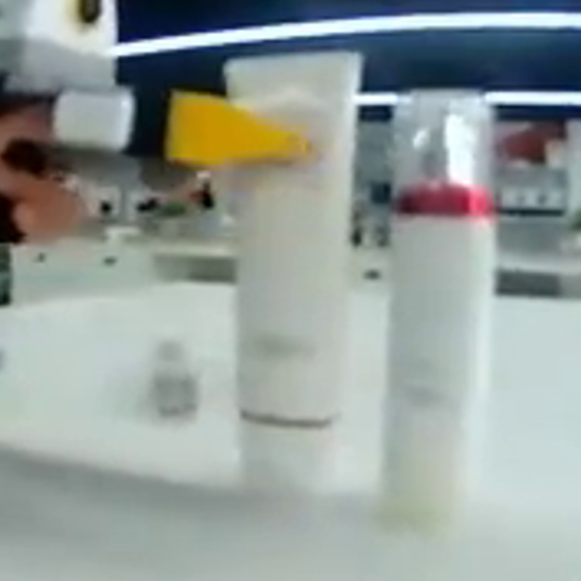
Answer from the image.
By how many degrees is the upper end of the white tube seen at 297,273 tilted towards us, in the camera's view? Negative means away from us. 4
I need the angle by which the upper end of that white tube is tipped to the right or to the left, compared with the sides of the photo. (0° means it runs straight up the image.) right by 4 degrees
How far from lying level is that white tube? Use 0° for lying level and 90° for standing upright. 87 degrees
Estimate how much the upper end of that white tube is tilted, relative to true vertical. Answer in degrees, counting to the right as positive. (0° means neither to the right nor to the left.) 3
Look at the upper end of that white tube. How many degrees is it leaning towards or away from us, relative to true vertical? away by 1 degree
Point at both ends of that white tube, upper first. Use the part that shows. 309,53 and 278,492
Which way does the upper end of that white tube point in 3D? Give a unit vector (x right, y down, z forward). (0.07, -0.99, -0.09)
